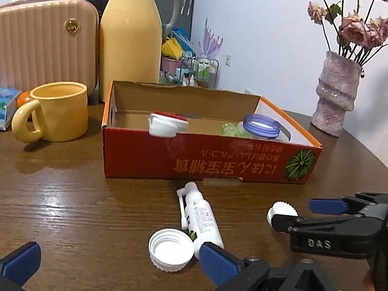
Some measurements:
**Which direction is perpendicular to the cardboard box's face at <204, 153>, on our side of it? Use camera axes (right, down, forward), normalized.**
(0.22, 0.54, -0.81)

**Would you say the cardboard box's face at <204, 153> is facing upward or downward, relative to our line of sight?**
downward

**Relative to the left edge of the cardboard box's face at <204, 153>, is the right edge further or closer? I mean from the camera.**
further

